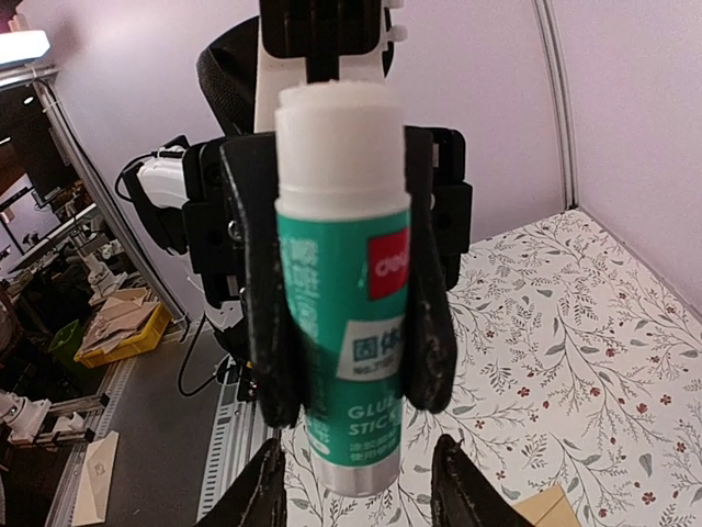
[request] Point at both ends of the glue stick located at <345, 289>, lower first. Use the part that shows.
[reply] <358, 496> and <335, 82>
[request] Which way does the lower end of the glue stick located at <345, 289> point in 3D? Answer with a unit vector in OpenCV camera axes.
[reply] x=0.05, y=0.94, z=0.34
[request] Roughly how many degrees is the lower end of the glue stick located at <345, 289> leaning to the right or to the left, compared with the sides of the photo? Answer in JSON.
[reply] {"direction": "right", "degrees": 3}
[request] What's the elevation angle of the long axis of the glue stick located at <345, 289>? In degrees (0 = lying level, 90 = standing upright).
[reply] 69 degrees
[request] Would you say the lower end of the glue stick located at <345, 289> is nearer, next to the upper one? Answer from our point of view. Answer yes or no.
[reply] No
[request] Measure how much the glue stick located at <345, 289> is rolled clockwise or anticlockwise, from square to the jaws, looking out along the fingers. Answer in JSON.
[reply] {"direction": "anticlockwise", "degrees": 1}
